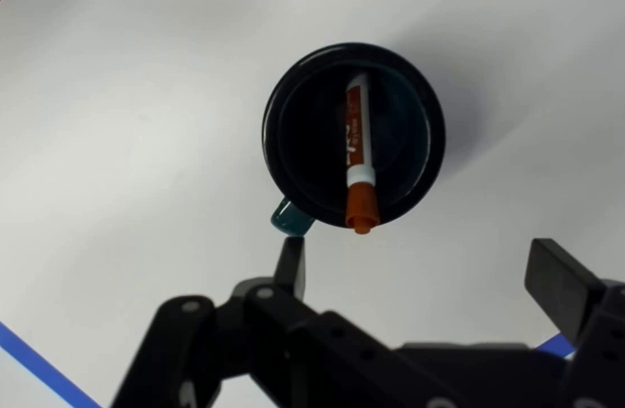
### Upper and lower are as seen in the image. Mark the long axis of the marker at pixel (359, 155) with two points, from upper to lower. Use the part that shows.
(355, 73) and (363, 233)

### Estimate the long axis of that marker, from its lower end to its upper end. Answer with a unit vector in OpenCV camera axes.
[0.01, -0.88, 0.47]

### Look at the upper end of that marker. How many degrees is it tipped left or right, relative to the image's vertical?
3° left

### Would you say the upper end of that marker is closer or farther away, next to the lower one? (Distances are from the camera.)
farther away

